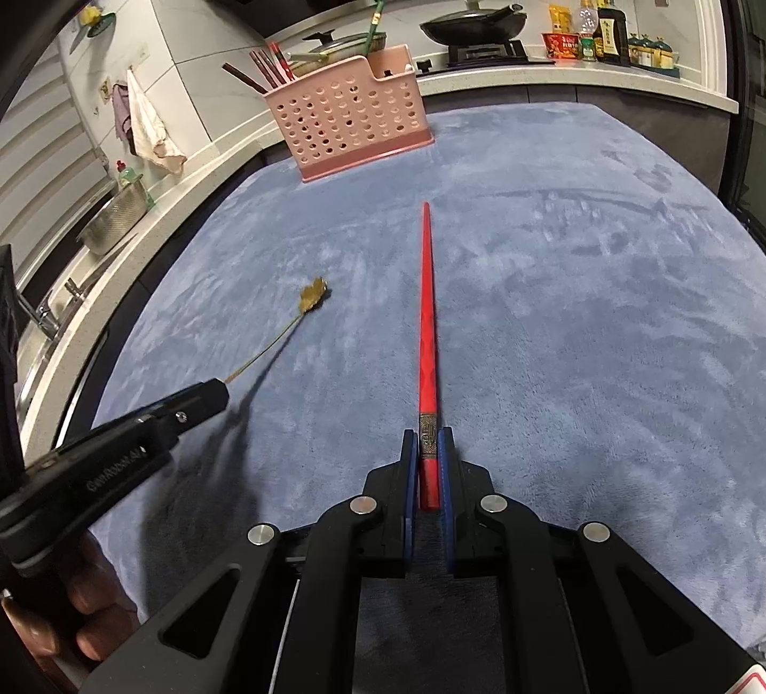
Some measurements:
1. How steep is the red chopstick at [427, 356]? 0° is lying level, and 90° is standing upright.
5°.
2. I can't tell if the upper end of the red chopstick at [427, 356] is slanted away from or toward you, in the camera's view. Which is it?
Away.
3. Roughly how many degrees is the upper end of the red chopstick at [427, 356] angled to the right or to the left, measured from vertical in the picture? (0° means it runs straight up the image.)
0°.
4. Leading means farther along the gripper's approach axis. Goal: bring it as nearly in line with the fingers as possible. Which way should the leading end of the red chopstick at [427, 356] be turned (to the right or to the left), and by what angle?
Turn it right by 1°.
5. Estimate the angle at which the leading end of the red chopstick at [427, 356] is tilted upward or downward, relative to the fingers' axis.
Up by 35°.
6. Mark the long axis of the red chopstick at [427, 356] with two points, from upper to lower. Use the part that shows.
[426, 202] and [429, 510]
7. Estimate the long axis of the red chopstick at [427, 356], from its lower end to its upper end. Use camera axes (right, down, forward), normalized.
x=0.08, y=-0.74, z=0.66
